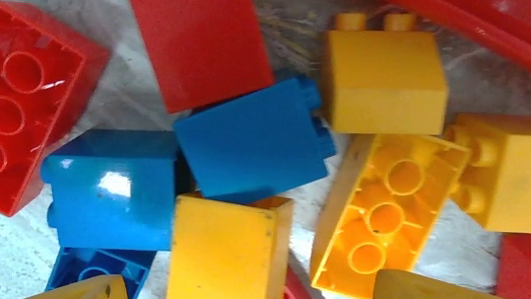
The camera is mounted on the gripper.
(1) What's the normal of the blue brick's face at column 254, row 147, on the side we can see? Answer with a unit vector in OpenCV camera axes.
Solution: x=0.03, y=0.30, z=-0.95
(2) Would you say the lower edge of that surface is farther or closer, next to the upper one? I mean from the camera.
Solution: farther
